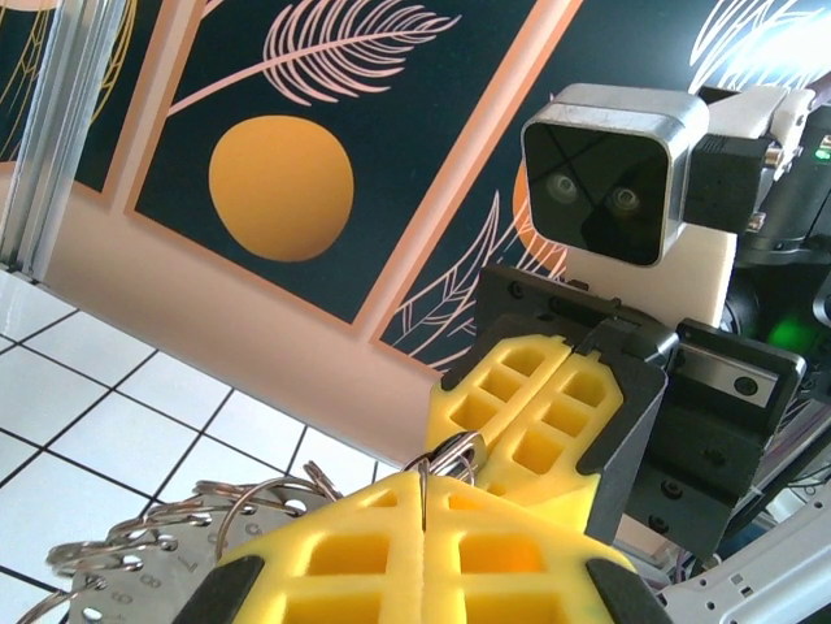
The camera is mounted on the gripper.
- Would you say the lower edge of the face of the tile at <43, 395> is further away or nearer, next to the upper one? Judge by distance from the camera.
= Nearer
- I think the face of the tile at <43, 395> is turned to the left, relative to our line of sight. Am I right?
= Nope
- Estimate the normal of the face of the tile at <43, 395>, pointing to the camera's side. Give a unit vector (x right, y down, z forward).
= (0.50, -0.80, -0.33)
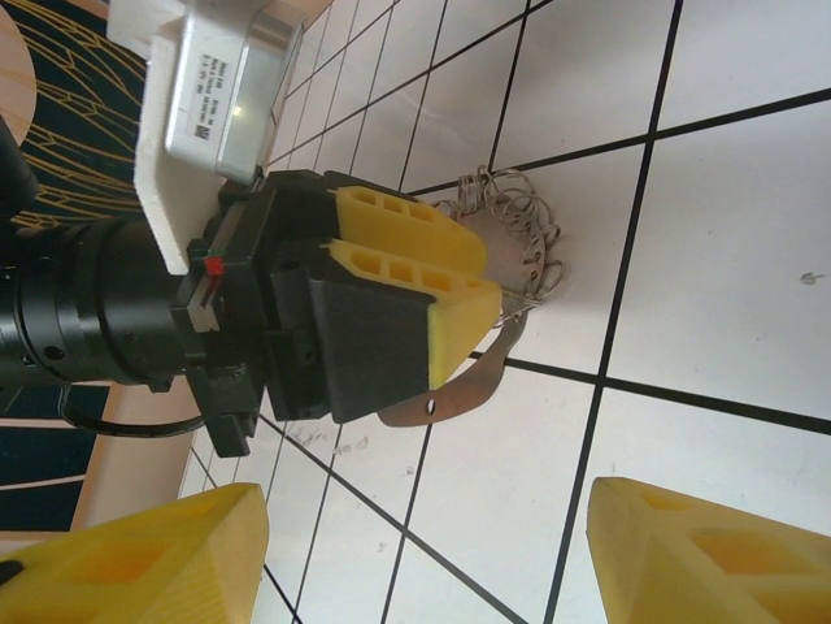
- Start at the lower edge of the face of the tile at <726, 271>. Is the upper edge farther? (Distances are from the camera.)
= Yep
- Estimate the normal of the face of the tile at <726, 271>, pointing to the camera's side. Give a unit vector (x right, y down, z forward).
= (-0.81, -0.24, -0.54)
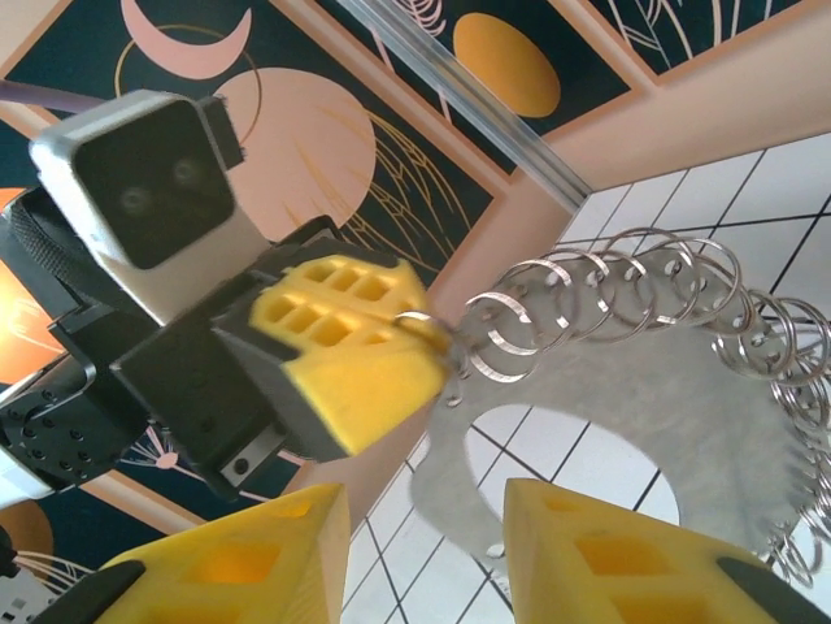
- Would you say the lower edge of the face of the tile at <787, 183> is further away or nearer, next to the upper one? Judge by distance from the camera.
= Nearer
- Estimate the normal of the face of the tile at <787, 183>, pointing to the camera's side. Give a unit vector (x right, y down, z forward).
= (-0.78, -0.57, -0.25)
